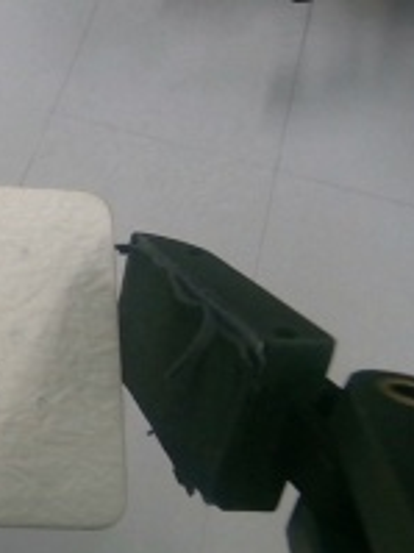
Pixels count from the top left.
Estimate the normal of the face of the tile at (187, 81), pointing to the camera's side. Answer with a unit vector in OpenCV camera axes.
(0.35, -0.54, -0.76)

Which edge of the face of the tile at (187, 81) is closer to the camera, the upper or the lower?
the lower edge

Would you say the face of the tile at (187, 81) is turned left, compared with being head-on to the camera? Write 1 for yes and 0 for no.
0

